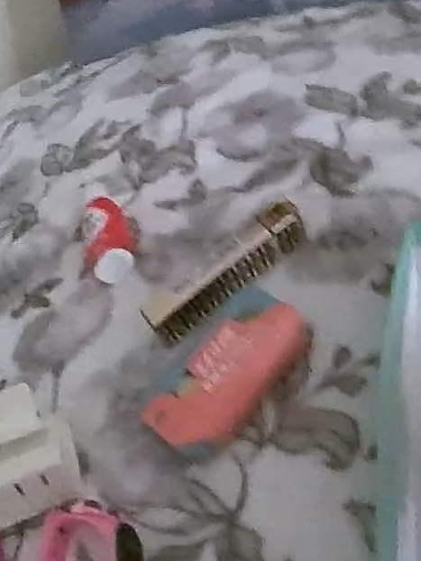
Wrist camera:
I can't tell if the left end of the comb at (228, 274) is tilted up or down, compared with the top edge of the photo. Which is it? down
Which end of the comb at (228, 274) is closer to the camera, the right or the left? the left end
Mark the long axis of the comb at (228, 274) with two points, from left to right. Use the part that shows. (157, 336) and (302, 216)
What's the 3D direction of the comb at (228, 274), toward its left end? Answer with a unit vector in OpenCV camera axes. x=-0.78, y=0.62, z=-0.11
